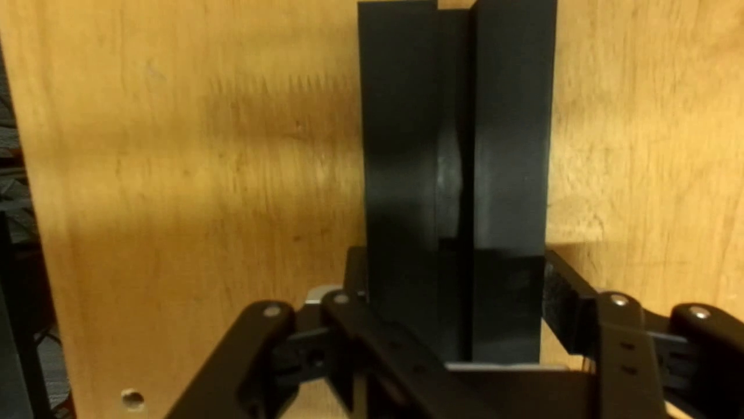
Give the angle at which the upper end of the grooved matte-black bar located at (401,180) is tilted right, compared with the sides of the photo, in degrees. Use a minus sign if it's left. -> -1
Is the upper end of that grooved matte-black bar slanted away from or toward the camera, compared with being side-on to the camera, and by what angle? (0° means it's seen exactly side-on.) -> 7° toward
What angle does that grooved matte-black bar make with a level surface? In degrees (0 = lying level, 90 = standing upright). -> 1°
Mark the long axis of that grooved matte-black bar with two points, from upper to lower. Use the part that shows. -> (397,0) and (404,350)
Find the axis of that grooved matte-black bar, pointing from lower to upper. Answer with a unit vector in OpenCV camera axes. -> (-0.03, -0.98, -0.18)
